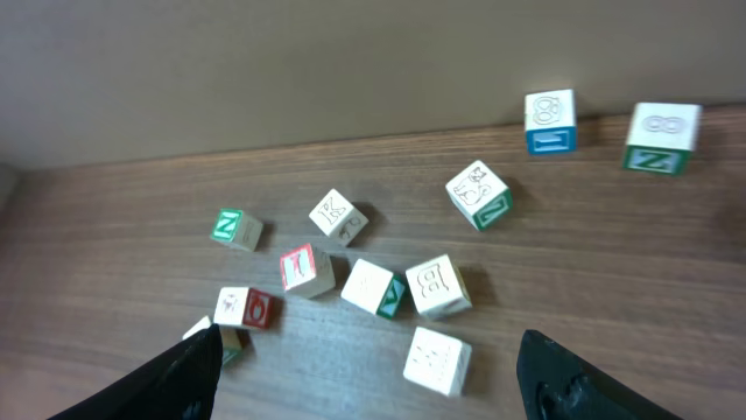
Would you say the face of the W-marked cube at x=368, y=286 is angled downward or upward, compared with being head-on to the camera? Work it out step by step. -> Normal (right, down, forward): [-0.44, -0.37, -0.82]
Result: up
